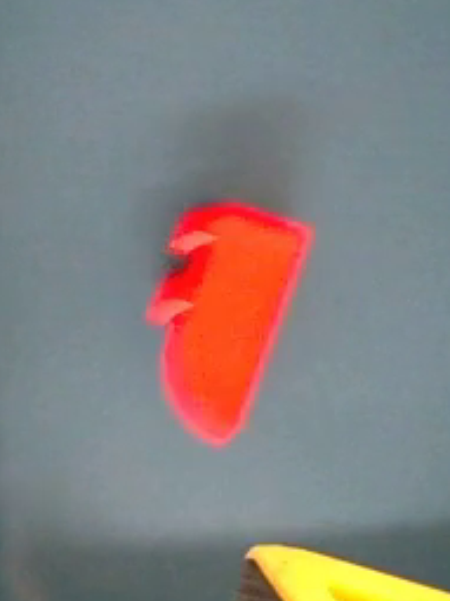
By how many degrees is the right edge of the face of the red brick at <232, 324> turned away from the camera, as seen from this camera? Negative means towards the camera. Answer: 5
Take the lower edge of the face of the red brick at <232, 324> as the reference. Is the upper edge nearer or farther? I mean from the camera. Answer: Nearer
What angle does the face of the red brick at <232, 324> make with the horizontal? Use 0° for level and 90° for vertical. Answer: 3°
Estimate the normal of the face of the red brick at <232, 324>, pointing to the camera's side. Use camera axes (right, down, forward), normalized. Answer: (0.08, 0.16, -0.98)
